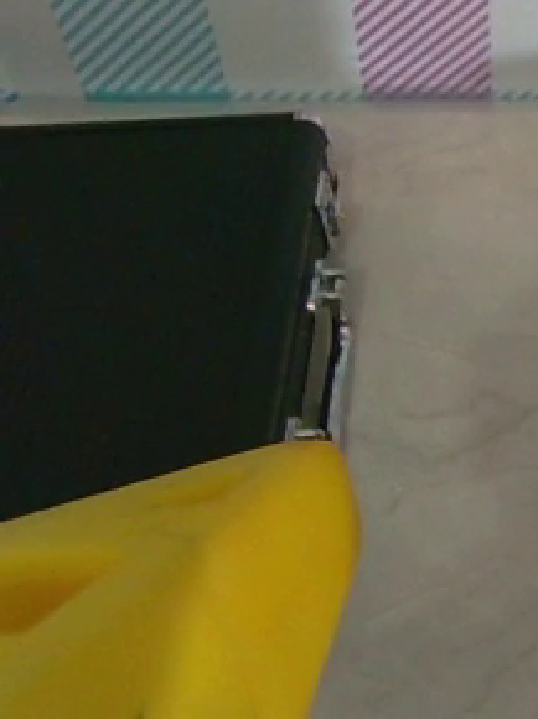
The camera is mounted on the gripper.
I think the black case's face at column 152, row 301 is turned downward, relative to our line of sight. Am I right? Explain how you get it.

Normal (right, down, forward): [-0.20, -0.57, -0.80]
Result: no

